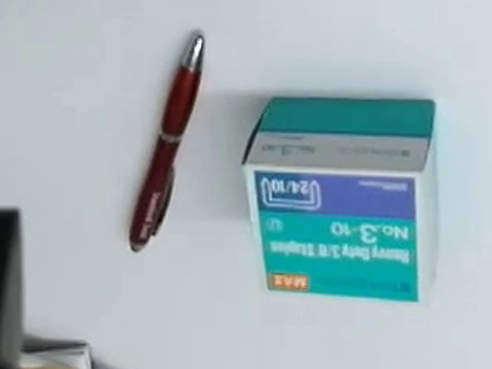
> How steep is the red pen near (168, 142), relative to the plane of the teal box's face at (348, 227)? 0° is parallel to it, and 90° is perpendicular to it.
2 deg
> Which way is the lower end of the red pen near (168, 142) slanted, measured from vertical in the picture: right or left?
left
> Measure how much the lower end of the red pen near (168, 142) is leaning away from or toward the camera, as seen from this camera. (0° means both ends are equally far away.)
35 deg away
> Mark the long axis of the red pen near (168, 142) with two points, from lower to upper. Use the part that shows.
(138, 252) and (199, 32)
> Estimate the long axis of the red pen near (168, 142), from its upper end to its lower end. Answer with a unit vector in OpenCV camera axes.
(-0.26, 0.77, 0.59)
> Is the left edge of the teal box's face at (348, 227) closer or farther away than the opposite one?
farther away
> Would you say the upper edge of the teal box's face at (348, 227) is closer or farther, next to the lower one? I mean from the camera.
closer
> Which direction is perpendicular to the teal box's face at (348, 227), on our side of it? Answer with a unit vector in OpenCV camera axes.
(-0.22, 0.57, -0.79)
